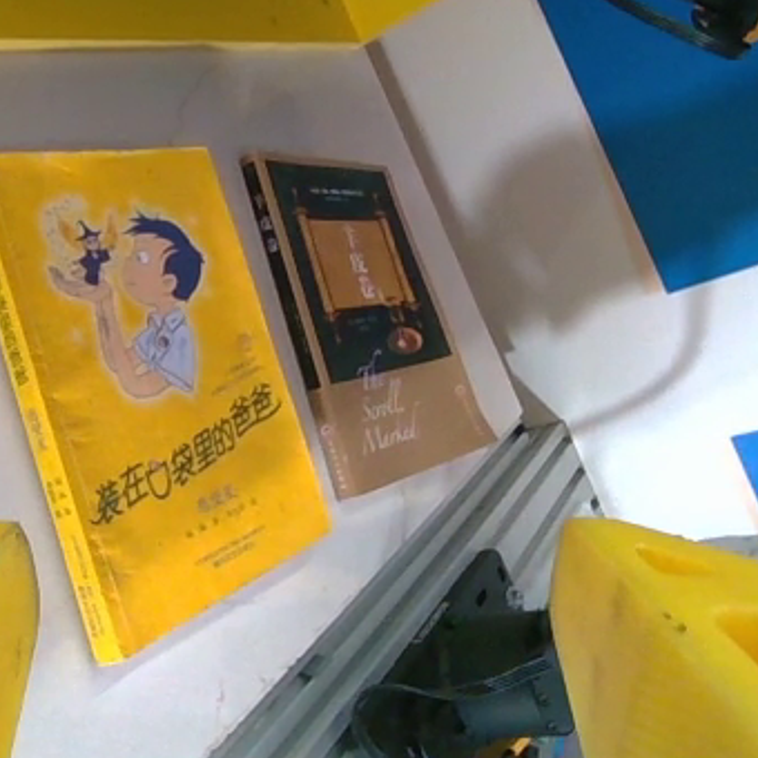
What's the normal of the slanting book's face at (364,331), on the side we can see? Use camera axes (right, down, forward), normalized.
(0.77, -0.27, -0.58)
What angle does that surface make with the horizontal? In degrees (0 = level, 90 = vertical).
4 degrees.
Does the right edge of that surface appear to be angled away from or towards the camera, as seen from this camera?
Away from the camera.
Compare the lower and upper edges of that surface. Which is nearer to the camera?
The lower edge.
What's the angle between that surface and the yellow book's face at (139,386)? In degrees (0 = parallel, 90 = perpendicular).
1 degree.
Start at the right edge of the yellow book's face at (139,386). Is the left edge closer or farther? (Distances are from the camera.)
Closer.
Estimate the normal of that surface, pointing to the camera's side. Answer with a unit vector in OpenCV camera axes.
(0.78, -0.25, -0.58)
